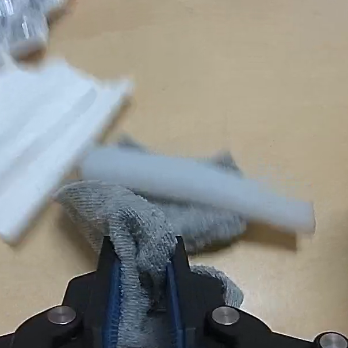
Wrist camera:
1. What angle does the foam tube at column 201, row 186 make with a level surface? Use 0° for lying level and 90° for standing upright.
2°
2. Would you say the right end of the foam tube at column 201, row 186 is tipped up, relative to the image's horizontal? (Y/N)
N
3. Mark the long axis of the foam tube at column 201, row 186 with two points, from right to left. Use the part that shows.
column 318, row 218 and column 83, row 154
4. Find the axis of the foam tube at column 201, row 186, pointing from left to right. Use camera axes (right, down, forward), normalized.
(0.96, 0.27, -0.02)
